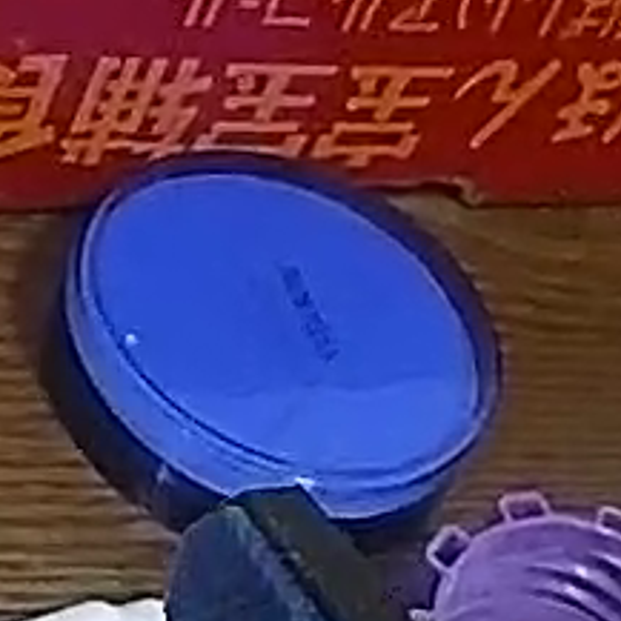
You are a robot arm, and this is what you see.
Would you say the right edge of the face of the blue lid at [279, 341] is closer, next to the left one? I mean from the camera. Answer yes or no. no
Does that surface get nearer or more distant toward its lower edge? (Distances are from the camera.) nearer
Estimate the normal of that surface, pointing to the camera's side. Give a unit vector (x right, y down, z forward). [0.39, -0.67, -0.63]
